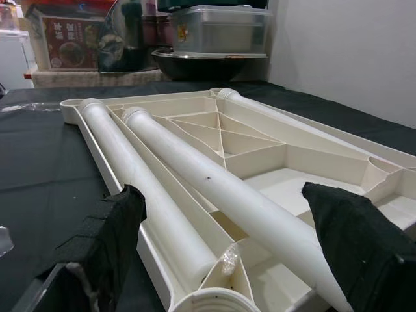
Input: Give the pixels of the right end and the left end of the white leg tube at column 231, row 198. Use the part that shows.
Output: column 356, row 303 and column 126, row 110
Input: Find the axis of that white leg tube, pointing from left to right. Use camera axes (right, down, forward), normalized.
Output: (0.54, 0.38, -0.75)
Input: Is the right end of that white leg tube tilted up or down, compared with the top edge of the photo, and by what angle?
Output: 40° down
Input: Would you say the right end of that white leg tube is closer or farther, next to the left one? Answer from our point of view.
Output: Closer
